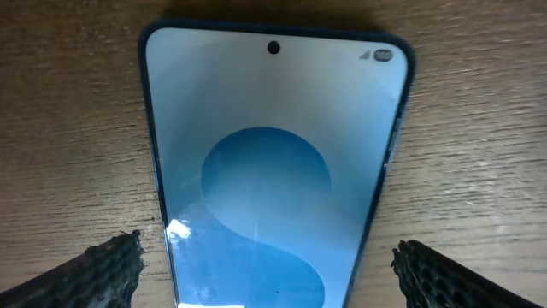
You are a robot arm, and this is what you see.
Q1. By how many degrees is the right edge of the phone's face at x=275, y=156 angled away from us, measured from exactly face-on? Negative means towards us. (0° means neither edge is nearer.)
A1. -4

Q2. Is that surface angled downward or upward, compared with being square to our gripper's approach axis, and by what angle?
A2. 1° up

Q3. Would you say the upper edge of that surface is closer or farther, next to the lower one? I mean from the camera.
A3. Closer

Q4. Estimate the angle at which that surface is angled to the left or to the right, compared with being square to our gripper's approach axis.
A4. 4° left

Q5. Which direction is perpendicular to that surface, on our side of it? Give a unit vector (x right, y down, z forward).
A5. (-0.07, 0.42, -0.91)

